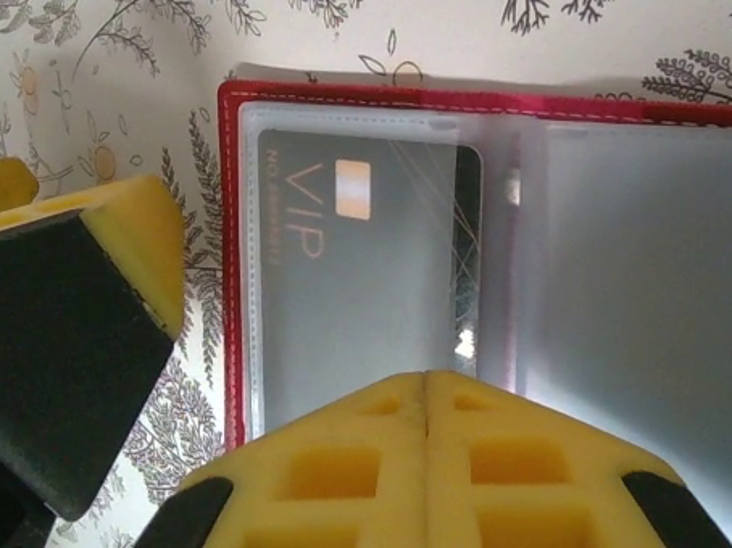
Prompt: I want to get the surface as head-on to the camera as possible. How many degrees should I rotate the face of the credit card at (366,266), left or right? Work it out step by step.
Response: Normal (right, down, forward): (-0.64, 0.24, -0.73)
Result: turn it 41 deg right

